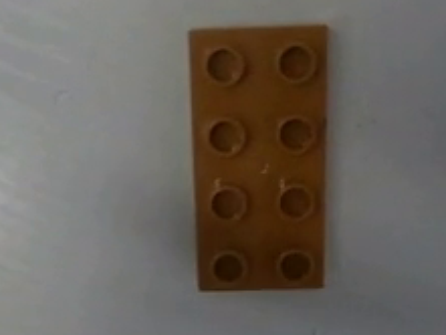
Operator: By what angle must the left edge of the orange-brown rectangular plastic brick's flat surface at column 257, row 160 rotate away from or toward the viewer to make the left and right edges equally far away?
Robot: turn it away from the viewer by 2°
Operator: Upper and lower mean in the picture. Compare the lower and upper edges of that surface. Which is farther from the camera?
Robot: lower
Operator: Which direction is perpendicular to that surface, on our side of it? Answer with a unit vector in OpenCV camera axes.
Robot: (0.00, 0.19, -0.98)
